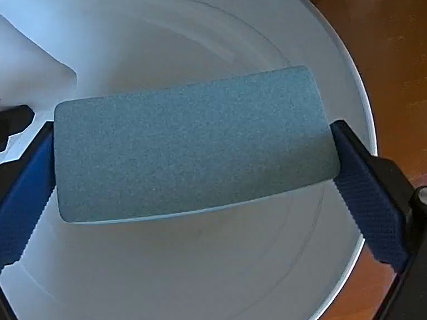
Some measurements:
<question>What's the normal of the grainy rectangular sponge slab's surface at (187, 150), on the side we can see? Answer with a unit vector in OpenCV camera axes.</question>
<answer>x=0.06, y=-0.12, z=-0.99</answer>
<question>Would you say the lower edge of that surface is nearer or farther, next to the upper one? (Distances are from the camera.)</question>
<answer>nearer</answer>
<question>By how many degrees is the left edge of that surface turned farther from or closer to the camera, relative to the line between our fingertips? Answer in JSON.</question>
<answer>{"direction": "closer", "degrees": 1}</answer>
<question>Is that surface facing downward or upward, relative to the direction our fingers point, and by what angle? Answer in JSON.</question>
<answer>{"direction": "up", "degrees": 42}</answer>
